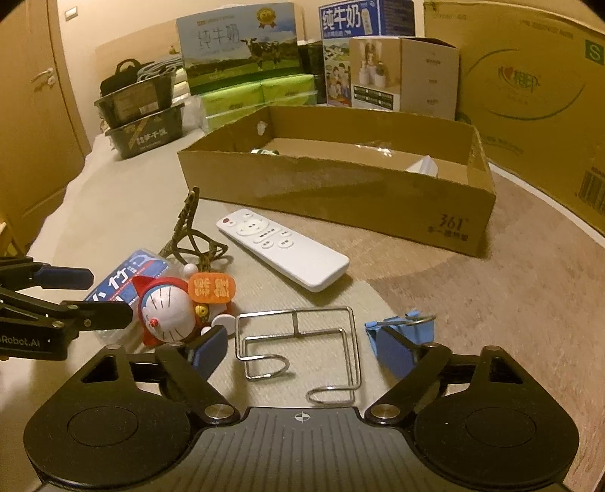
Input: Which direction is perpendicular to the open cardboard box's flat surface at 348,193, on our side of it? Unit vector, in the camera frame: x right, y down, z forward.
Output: x=-0.42, y=0.63, z=-0.65
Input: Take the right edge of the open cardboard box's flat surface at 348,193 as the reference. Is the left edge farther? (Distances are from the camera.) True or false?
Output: true
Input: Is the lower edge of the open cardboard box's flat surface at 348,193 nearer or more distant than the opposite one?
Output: more distant
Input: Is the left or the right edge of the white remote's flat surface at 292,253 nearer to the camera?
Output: right
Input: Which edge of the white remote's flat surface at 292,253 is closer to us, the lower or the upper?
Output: lower
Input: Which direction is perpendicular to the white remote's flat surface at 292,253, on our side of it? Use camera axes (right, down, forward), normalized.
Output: x=-0.17, y=-0.78, z=-0.61
